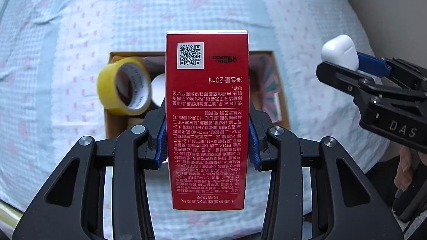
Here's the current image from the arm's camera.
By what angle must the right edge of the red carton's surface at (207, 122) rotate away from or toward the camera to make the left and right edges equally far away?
Turn it 1 degree toward the camera.
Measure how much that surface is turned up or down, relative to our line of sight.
15 degrees down.
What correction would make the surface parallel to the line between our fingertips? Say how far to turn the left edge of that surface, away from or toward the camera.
0 degrees.
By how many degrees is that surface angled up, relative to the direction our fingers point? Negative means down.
23
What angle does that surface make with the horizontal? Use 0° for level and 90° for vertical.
17 degrees.
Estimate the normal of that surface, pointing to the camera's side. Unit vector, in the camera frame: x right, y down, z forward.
(0.04, 0.25, -0.97)
